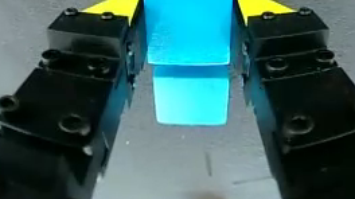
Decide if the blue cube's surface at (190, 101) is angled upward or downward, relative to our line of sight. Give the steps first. Normal (right, down, forward): x=-0.07, y=0.69, z=-0.72
Result: Down.
